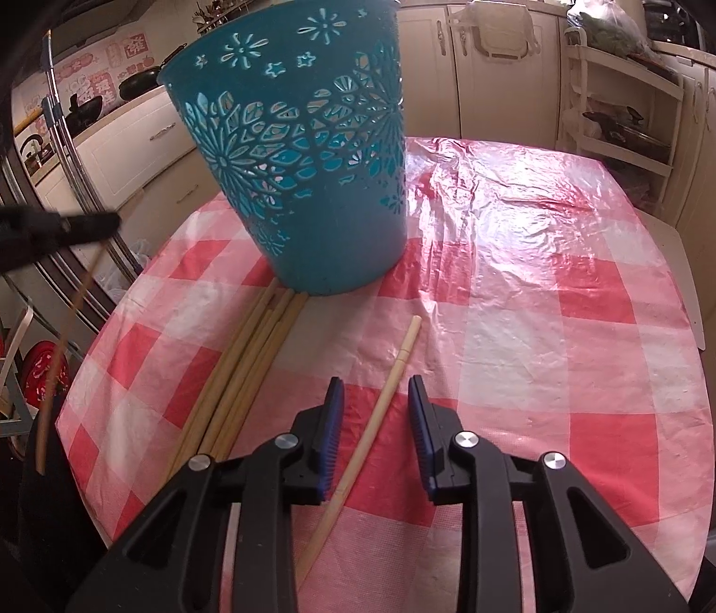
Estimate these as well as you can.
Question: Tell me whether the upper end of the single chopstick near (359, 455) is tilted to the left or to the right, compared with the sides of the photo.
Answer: right

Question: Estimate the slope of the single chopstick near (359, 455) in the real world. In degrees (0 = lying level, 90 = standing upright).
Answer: 1°

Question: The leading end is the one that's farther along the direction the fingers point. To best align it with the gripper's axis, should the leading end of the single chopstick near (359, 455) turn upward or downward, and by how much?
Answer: turn it down by 39°

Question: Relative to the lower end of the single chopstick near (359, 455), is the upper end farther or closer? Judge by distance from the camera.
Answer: farther

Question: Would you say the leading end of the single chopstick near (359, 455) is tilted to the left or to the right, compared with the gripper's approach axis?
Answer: right

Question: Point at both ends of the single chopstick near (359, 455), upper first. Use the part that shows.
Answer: (419, 316) and (293, 587)

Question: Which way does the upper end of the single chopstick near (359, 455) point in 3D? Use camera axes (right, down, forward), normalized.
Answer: x=0.42, y=-0.73, z=0.54

